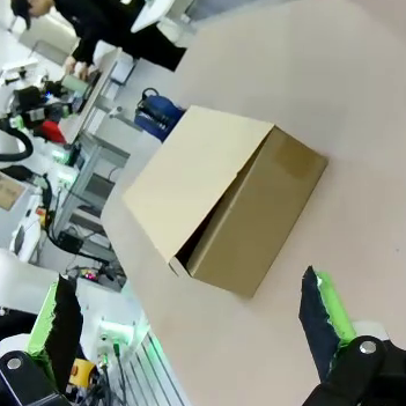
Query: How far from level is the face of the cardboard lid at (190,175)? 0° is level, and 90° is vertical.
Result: 8 degrees.
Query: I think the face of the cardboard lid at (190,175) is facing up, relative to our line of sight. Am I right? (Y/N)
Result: Y
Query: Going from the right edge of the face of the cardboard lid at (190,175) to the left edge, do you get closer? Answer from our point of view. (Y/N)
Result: N
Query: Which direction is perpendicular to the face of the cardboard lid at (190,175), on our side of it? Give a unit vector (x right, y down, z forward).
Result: [-0.72, -0.50, -0.47]
